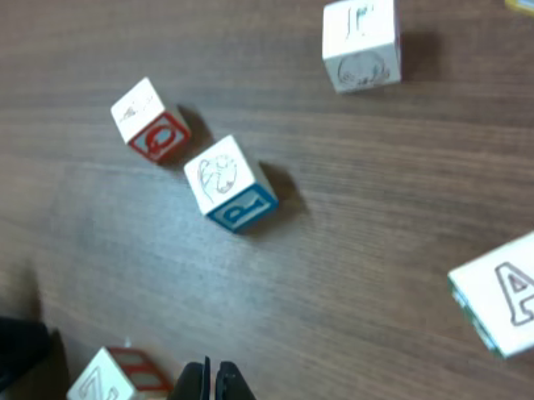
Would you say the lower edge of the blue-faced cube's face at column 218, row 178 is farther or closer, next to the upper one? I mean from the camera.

Closer.

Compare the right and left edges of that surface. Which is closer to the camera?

The right edge.

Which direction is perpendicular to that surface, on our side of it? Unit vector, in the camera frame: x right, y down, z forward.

x=-0.36, y=-0.33, z=-0.87

